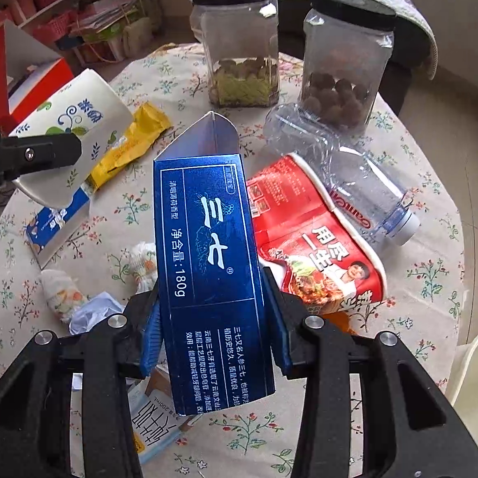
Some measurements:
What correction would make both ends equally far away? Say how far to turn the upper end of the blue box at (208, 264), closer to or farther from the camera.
turn it closer to the camera by 10°

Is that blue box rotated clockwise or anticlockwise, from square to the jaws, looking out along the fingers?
anticlockwise

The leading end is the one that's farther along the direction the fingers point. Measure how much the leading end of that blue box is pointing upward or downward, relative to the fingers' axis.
up by 56°

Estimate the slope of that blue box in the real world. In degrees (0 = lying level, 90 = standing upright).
10°

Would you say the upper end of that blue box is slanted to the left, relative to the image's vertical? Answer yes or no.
yes

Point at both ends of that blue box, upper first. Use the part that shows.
(187, 115) and (233, 410)

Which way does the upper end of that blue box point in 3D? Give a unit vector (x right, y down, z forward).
(-0.18, -0.96, 0.20)

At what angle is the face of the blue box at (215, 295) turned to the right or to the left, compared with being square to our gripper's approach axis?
right by 4°

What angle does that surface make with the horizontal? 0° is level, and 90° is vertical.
15°

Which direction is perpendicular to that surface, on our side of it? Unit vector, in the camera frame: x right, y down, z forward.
(0.15, -0.23, -0.96)

